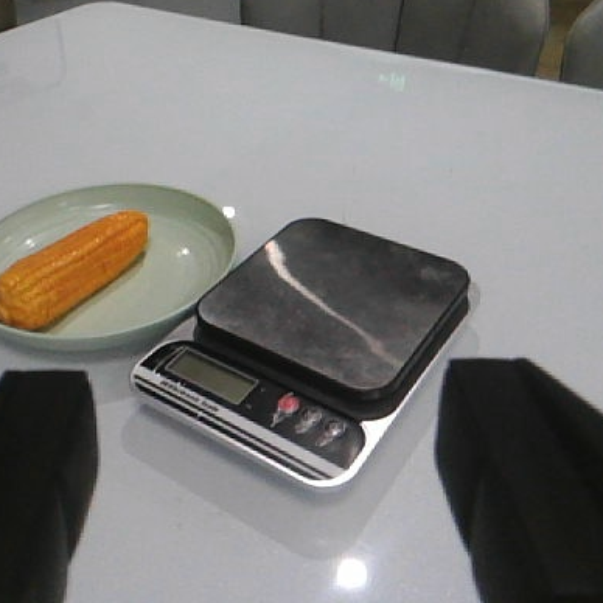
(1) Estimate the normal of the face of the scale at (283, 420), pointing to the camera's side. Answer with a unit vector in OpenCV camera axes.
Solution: [-0.07, -0.73, -0.68]
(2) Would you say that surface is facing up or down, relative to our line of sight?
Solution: Up.
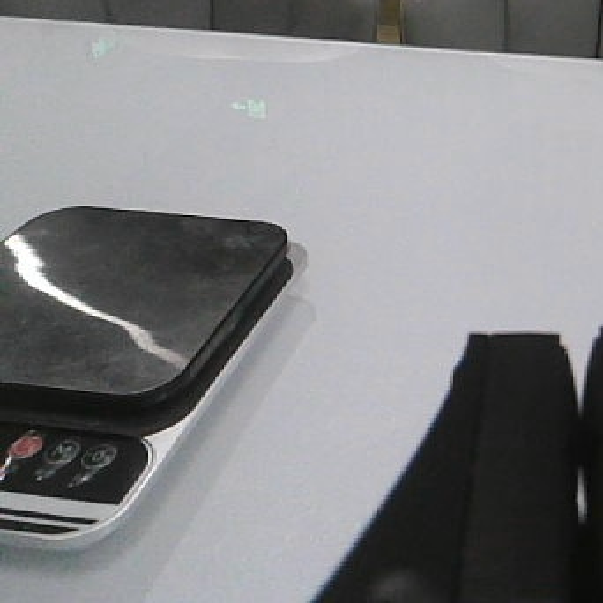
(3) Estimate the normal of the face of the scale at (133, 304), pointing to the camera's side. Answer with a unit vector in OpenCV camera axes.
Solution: [-0.10, -0.83, -0.55]
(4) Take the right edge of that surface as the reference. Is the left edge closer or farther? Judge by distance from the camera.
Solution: Farther.
